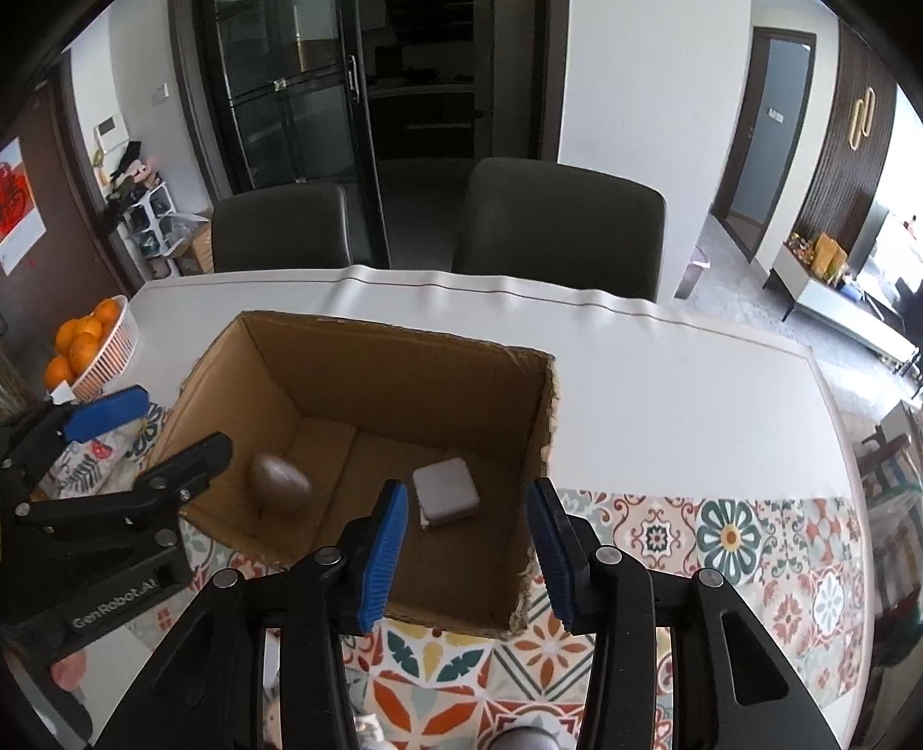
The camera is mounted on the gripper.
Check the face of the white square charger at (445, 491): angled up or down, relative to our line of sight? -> up
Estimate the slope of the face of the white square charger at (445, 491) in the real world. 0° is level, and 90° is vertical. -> 4°
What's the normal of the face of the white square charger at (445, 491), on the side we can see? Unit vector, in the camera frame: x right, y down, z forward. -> [0.02, -0.59, -0.81]
